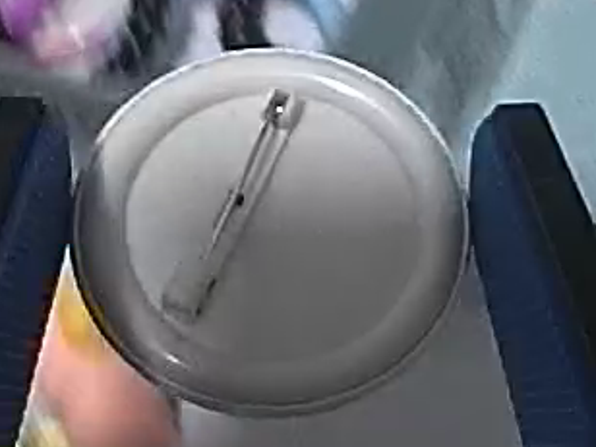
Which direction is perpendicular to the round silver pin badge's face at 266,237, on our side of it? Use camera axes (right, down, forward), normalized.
[0.00, -0.35, -0.94]
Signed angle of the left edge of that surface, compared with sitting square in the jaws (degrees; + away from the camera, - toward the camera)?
1
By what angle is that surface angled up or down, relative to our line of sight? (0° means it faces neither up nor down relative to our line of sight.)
20 degrees up
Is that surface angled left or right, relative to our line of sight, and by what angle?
1 degree left
